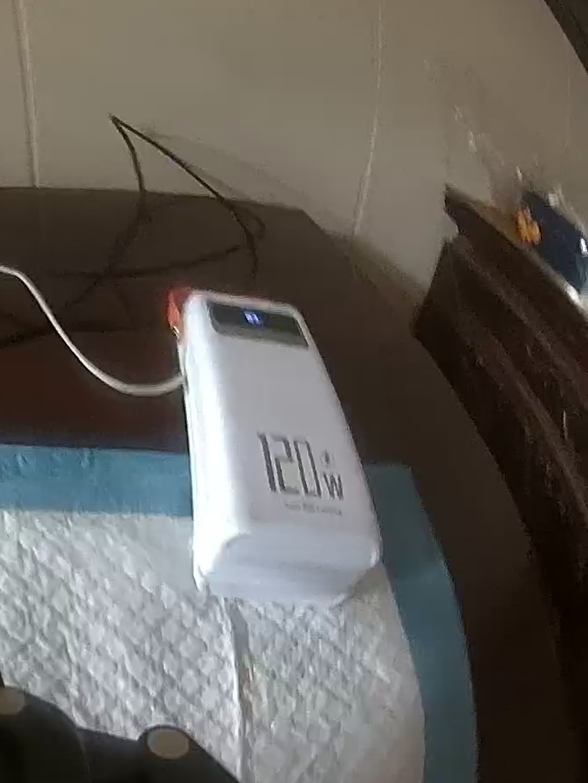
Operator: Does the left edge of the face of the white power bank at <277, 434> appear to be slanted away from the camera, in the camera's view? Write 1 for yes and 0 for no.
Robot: 0
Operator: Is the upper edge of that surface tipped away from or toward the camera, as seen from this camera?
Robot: away
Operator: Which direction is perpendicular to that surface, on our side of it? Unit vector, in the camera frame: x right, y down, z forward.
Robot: [0.31, -0.77, -0.56]
